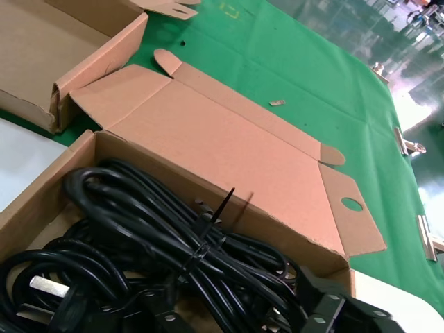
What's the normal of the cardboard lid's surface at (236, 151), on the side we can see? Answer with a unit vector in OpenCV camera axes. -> (0.46, -0.72, -0.52)
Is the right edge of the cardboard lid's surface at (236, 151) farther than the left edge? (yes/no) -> yes
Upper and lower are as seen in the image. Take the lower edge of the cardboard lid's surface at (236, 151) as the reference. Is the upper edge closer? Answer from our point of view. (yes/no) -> no
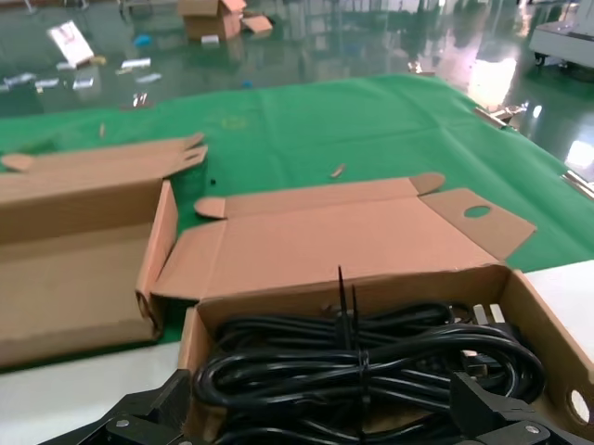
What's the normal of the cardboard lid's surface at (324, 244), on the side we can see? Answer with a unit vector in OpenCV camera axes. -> (-0.10, -0.92, -0.37)
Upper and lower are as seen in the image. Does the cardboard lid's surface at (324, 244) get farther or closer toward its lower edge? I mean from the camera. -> closer
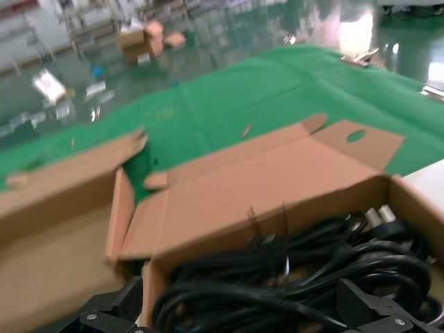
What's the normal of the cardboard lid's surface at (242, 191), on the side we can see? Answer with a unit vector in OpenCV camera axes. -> (-0.33, -0.88, -0.33)
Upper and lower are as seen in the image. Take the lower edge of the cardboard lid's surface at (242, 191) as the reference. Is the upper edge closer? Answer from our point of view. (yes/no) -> no
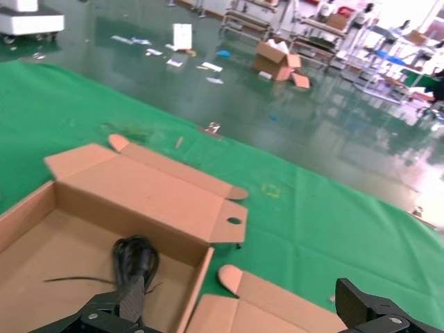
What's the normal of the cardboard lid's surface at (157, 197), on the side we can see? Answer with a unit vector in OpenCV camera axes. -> (0.35, -0.90, -0.26)
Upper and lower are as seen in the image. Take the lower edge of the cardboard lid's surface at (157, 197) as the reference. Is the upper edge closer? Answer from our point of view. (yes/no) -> no
